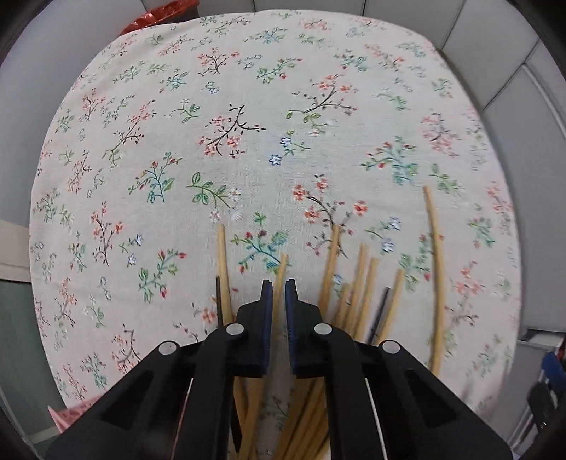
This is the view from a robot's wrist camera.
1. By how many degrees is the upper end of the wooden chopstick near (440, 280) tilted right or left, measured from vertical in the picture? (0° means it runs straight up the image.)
2 degrees left
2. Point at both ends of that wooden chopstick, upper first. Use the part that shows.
(426, 185) and (433, 376)
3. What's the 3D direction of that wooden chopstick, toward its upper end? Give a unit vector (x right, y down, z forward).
[-0.04, -0.98, 0.22]
